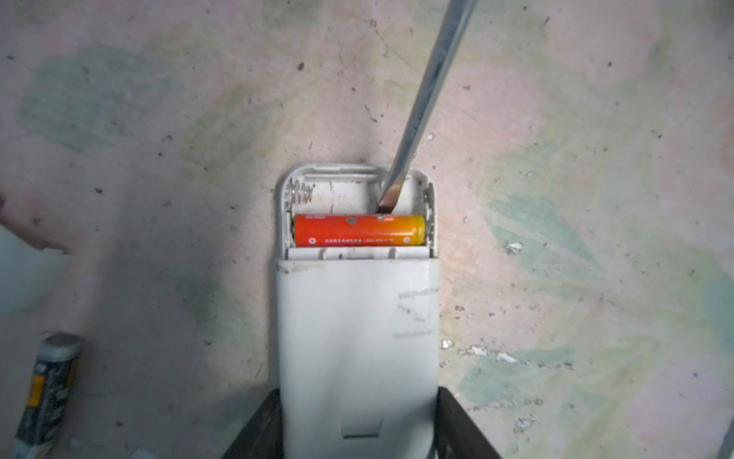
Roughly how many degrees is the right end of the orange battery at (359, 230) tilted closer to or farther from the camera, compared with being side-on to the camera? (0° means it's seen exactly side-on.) 4° farther from the camera
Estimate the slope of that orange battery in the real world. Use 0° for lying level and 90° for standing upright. 0°
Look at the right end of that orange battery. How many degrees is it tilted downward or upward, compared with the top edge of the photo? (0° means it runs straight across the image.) 1° downward
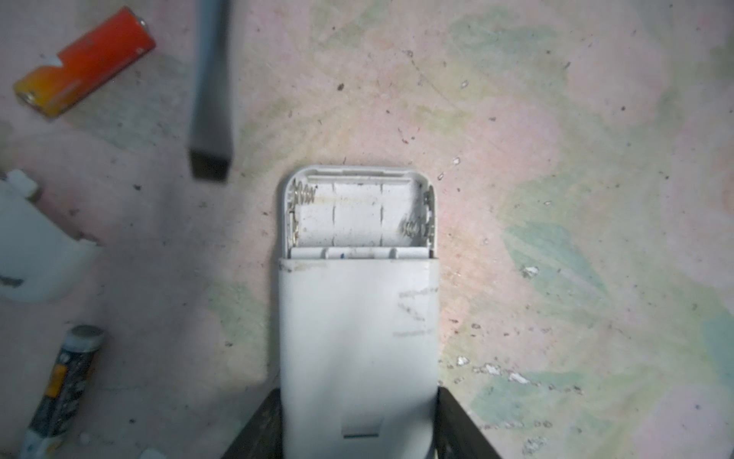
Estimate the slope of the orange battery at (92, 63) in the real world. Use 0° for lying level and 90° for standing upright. 0°
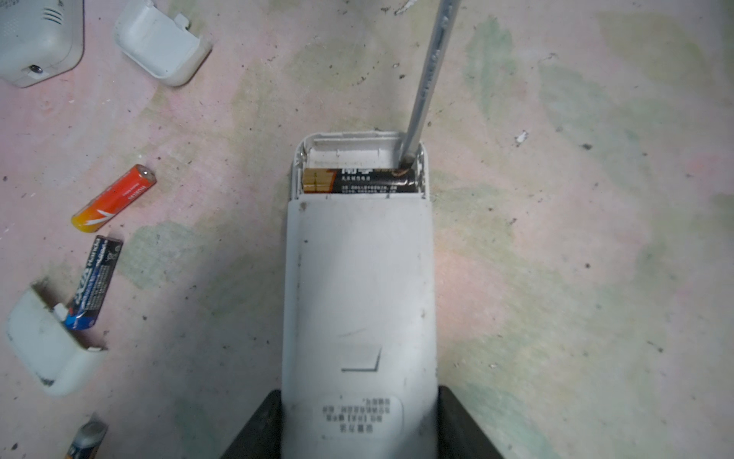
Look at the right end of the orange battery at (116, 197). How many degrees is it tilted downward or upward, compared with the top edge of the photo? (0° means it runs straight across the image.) 39° upward
